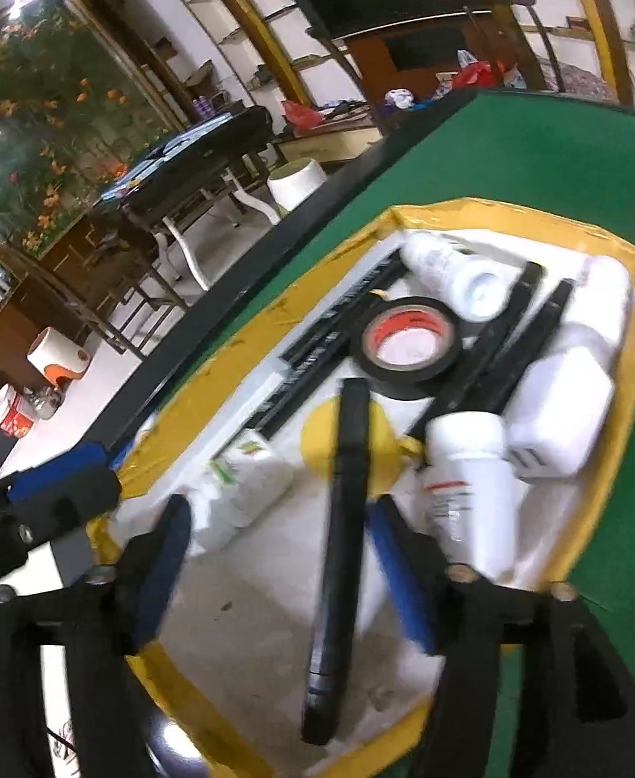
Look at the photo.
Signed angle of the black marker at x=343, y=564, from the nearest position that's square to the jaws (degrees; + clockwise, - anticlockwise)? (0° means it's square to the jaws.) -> 7
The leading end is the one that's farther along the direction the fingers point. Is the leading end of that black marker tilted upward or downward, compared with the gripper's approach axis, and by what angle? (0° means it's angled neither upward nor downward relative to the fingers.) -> upward by 53°
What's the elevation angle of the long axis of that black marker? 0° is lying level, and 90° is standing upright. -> 10°
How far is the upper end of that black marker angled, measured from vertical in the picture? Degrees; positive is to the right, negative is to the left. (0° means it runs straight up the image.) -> 6
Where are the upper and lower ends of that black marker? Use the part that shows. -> x=354, y=377 and x=318, y=746
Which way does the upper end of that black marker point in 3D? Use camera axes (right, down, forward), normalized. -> x=0.07, y=-0.90, z=0.42
